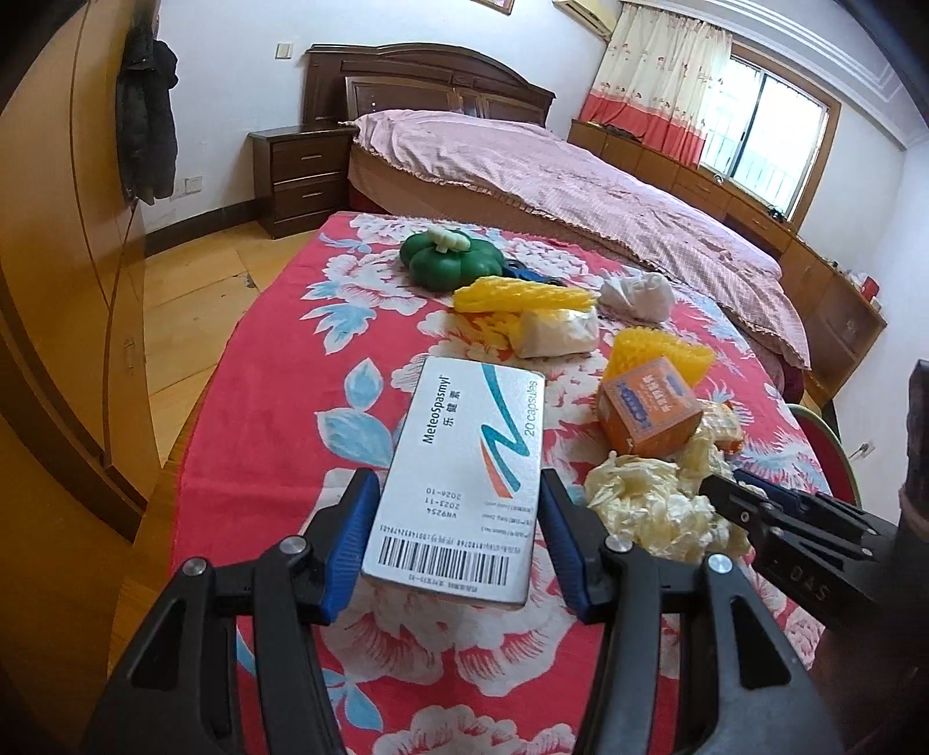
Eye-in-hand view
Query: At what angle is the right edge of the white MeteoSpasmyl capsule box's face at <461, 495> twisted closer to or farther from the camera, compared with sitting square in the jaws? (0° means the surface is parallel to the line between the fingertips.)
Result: 4 degrees farther from the camera.
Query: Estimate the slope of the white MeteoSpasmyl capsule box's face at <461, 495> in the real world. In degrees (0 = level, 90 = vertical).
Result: 6 degrees.
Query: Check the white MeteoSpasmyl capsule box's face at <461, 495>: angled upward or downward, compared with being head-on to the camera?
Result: Upward.
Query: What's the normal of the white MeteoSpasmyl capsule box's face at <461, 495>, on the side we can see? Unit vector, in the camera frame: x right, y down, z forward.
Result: (0.10, -0.68, -0.73)
